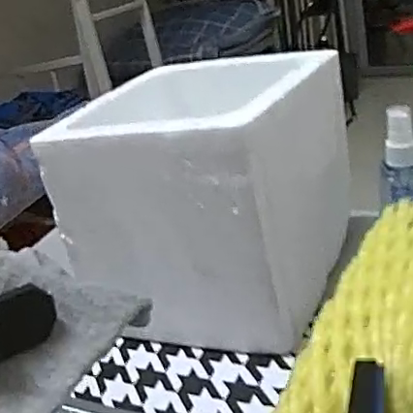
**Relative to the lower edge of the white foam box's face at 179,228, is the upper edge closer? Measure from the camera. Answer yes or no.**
Yes.

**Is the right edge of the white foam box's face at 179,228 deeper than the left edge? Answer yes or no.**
No.

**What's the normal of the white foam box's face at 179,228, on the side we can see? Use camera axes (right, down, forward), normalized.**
x=-0.45, y=0.46, z=-0.77

